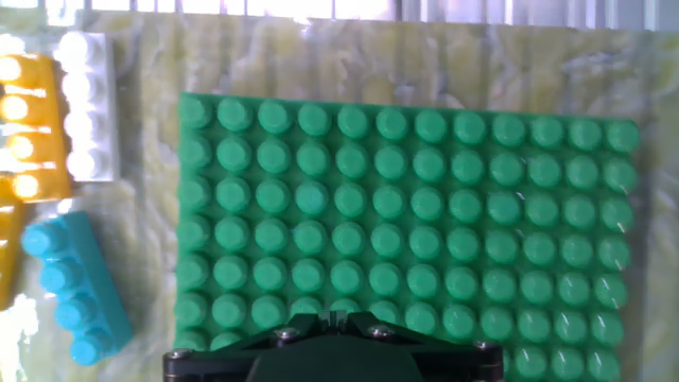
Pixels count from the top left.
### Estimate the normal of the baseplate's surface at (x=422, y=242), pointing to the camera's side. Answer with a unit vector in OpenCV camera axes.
(0.05, 0.08, -1.00)

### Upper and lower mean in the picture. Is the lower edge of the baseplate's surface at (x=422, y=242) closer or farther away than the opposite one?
farther away

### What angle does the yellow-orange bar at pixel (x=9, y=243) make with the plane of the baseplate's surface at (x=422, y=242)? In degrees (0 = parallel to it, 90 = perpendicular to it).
10°

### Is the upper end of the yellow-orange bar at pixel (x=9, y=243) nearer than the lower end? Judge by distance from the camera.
yes

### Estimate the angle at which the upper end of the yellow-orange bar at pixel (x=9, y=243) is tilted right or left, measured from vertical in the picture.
right by 3°

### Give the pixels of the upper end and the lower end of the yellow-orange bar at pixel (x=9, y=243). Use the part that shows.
(x=13, y=179) and (x=6, y=309)

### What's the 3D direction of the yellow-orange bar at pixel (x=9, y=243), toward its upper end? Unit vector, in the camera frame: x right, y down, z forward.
(0.21, -0.95, -0.23)

